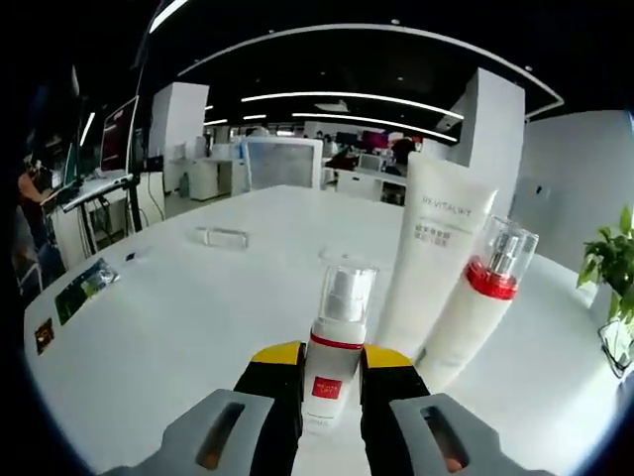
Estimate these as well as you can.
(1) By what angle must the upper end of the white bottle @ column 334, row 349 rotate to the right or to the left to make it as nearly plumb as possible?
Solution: turn it 3 degrees to the right
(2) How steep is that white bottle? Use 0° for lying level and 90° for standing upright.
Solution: 66 degrees
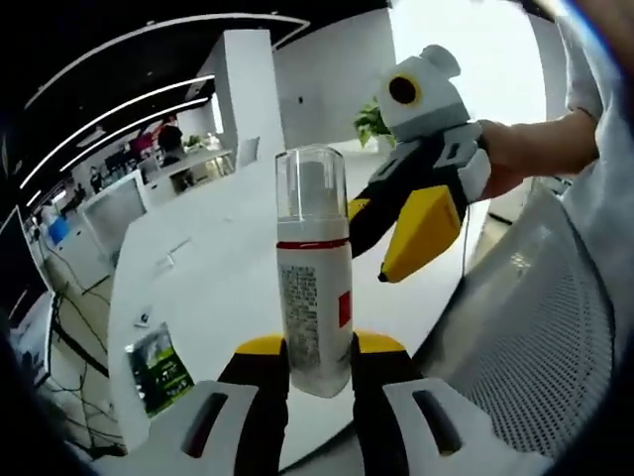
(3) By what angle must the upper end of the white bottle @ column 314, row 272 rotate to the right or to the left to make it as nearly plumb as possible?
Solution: turn it 8 degrees to the left
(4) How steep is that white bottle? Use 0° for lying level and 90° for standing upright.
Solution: 57 degrees
